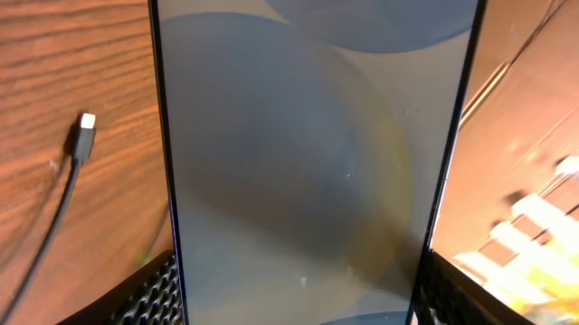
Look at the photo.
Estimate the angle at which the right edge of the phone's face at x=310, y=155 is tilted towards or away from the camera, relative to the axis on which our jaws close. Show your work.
Normal (right, down, forward): x=-0.02, y=0.26, z=-0.97
Line between the fingertips: x=1.00, y=0.01, z=0.00
Result: towards by 1 degree
